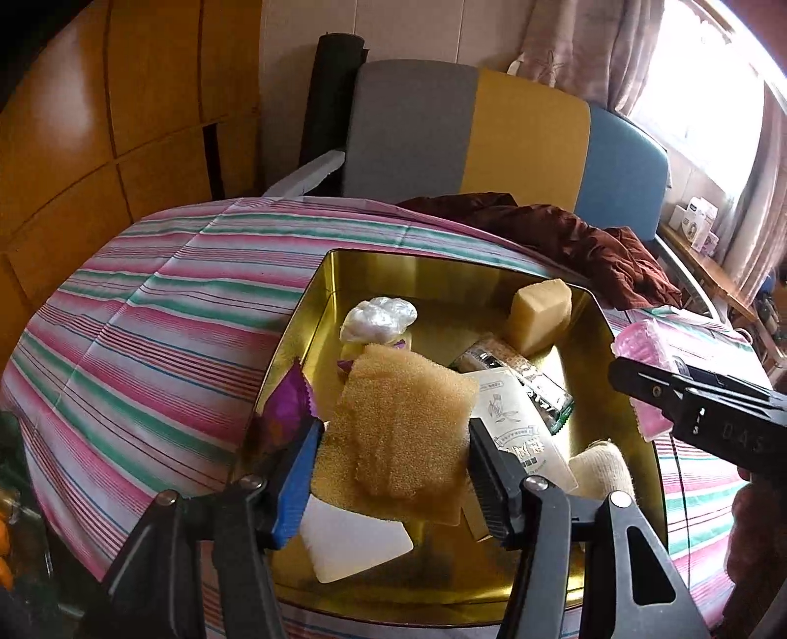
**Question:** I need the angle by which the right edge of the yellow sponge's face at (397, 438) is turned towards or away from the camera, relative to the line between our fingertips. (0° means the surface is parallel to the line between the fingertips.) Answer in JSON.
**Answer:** {"direction": "towards", "degrees": 3}

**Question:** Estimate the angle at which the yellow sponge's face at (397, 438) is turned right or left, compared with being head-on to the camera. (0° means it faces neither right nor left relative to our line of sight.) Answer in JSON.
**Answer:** {"direction": "left", "degrees": 1}

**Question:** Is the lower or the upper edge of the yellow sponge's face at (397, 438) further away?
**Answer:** Upper

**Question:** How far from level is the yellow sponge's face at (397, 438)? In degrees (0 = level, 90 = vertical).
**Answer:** 10 deg

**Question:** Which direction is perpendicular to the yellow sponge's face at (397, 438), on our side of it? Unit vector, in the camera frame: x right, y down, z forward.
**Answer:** x=-0.03, y=-0.61, z=-0.79

